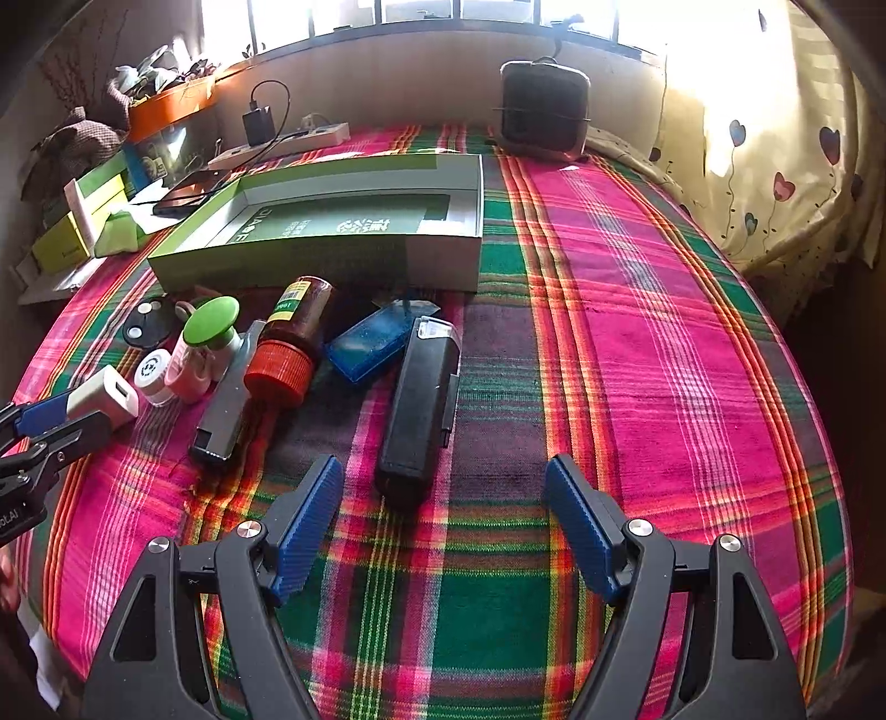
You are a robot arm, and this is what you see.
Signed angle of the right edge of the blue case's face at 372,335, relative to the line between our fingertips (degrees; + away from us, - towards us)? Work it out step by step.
Normal (right, down, forward): x=0.06, y=-0.61, z=-0.79
Line between the fingertips: x=1.00, y=0.00, z=0.01
Result: 3
